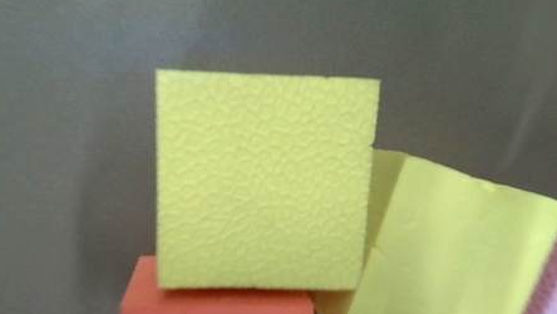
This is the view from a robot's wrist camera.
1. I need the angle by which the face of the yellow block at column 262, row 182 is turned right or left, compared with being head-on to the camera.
11° right.
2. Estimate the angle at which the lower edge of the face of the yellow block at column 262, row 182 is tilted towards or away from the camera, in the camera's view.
5° away.
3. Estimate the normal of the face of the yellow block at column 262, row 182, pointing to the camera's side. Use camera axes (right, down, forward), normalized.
[0.23, 0.03, -0.97]
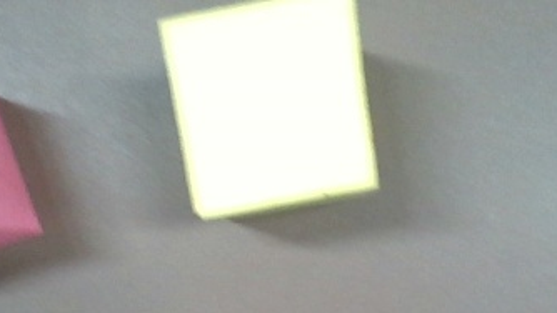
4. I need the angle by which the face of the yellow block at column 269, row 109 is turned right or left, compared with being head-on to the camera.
5° left.
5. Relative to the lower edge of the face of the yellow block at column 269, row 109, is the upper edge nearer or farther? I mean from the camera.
Farther.
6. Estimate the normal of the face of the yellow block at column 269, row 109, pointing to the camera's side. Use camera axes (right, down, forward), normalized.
[-0.07, -0.10, -0.99]
